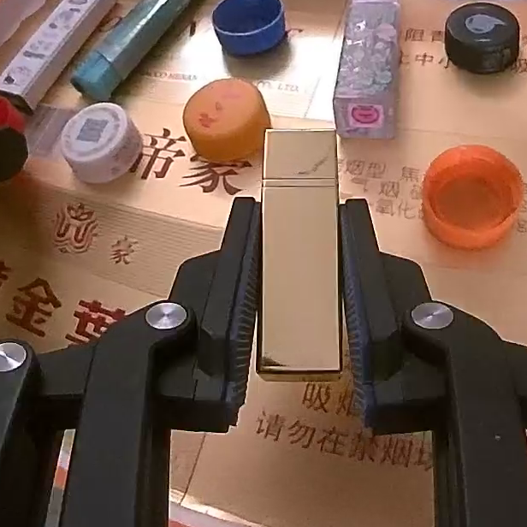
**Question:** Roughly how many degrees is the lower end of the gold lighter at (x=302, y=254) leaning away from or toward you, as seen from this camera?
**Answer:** 24° toward me

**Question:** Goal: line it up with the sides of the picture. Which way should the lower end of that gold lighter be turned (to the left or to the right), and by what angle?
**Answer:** turn it 1° to the right

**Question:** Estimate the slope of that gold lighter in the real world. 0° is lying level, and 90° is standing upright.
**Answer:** 1°

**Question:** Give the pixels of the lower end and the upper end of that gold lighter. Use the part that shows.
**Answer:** (x=300, y=379) and (x=304, y=129)

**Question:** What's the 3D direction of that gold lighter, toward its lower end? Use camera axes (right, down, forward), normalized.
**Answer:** (-0.05, 0.93, -0.36)

